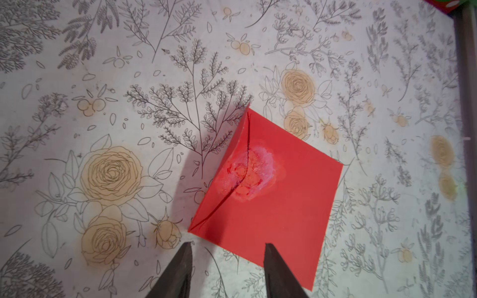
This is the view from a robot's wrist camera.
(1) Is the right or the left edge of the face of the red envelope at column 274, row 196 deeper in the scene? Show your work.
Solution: Normal (right, down, forward): (0.34, -0.13, -0.93)
Result: right
